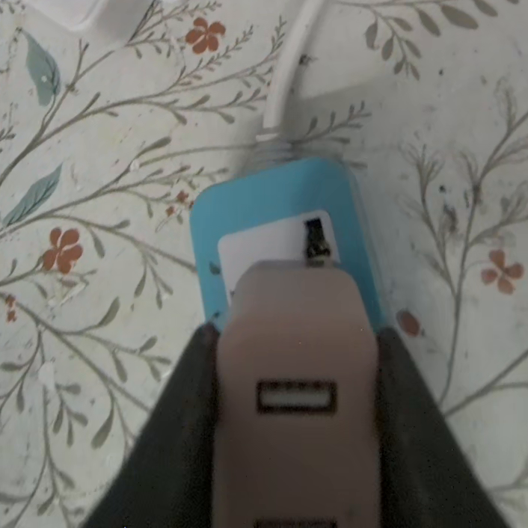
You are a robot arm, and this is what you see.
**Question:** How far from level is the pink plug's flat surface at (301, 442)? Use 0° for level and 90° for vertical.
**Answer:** 10°

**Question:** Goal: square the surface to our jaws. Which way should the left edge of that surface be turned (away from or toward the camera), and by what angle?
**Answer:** 0°

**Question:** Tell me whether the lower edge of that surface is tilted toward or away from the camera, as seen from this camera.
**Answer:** Away from the camera

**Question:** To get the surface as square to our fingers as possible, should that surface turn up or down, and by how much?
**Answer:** Turn it down by 38°

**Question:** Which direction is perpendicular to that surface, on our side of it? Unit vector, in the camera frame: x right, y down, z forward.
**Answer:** x=-0.06, y=0.15, z=-0.99

